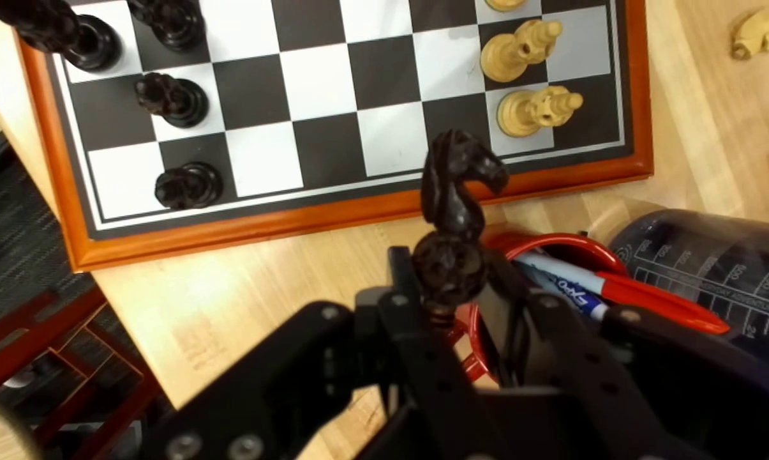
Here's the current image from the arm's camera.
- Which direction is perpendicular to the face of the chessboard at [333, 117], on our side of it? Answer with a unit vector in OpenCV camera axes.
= [0.12, 0.15, -0.98]
